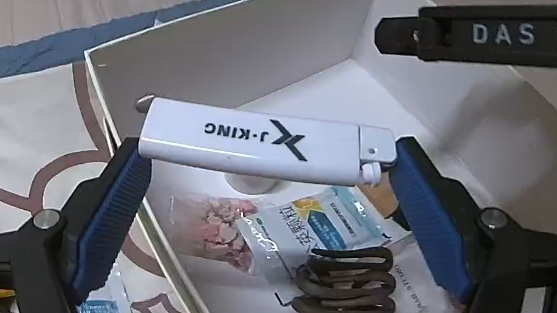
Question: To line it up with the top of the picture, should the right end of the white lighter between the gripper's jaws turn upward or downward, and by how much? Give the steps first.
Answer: Ends: right (395, 159); left (141, 126)
Result: turn it up by 7°

